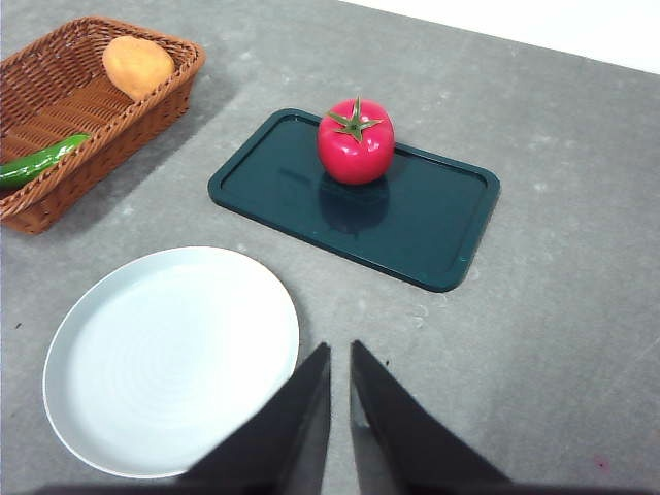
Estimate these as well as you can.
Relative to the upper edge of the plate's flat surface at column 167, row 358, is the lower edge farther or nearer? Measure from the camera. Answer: Nearer.
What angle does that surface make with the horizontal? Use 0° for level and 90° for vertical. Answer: 0 degrees.
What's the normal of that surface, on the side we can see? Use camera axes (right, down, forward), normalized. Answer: (0.00, -0.61, -0.79)
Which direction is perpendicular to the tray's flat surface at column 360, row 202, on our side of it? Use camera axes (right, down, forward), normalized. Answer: (0.00, -0.62, -0.78)
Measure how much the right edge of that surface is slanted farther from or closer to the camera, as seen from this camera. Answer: Farther by 4 degrees.
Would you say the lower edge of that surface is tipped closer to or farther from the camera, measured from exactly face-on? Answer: Closer.
